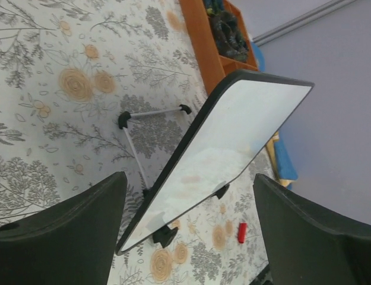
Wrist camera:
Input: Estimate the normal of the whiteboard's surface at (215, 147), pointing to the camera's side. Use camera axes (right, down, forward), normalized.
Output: [0.67, 0.66, -0.35]
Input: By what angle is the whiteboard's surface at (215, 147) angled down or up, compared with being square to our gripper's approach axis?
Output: 14° down
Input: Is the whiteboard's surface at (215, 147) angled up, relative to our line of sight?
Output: No
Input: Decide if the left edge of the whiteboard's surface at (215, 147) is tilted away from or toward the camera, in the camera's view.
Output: Toward the camera
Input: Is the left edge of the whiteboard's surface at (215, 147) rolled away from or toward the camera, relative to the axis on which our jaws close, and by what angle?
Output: 43° toward the camera
